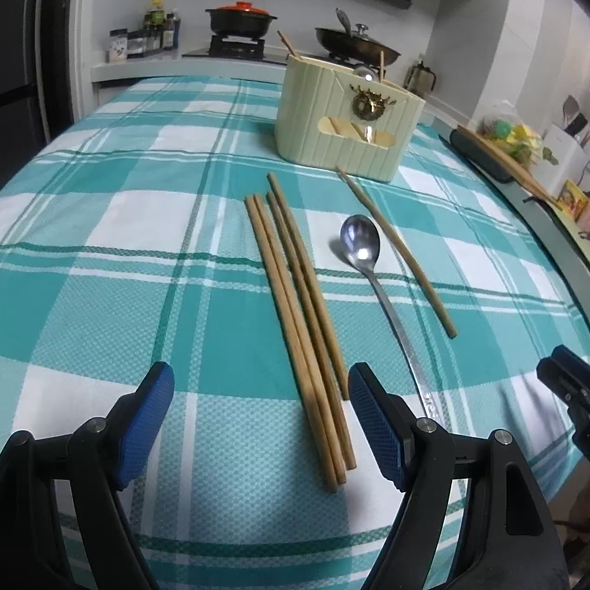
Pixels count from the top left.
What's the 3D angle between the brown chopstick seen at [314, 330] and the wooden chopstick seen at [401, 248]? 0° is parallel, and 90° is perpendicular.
5°
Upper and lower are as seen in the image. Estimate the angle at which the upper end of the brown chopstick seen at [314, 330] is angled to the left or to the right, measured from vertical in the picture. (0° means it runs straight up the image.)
16° to the left
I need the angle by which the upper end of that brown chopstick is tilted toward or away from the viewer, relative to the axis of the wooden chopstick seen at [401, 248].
3° away from the viewer
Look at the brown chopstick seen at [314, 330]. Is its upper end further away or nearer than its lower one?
further away
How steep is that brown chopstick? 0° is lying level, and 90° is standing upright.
0°
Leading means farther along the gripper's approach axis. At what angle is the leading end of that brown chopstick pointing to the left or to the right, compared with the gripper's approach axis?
11° to the left
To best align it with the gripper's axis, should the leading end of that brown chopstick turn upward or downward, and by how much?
turn it 37° downward
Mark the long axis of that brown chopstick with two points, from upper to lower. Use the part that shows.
[270, 191] and [351, 469]
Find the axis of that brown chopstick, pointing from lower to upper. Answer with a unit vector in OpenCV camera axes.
[-0.23, -0.79, 0.57]
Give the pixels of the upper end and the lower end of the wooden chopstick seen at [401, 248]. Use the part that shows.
[337, 166] and [455, 336]
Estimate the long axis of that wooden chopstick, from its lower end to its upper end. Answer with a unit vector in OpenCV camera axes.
[-0.30, -0.79, 0.53]
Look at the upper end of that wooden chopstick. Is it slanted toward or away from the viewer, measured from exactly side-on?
away from the viewer
